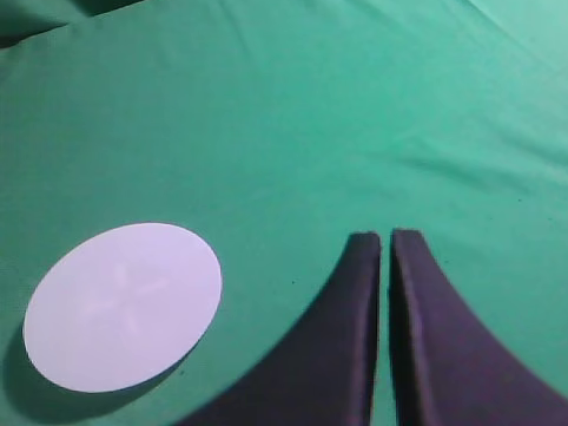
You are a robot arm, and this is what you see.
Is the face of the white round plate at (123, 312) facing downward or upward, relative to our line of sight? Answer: Upward.
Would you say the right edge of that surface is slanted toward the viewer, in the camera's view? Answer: Yes.
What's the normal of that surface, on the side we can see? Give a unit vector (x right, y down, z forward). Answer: (-0.14, -0.62, -0.77)
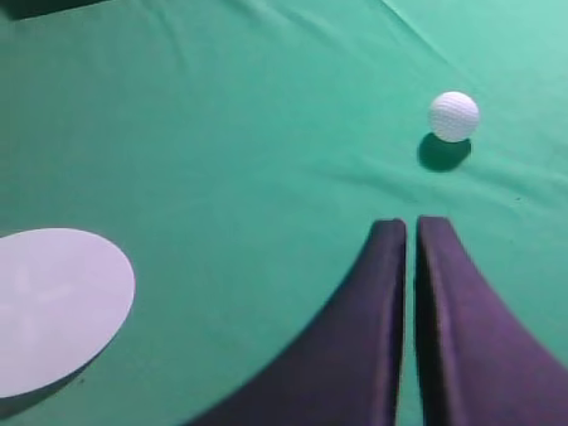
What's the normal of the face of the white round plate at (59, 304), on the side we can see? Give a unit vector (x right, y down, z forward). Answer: (-0.04, -0.69, -0.72)
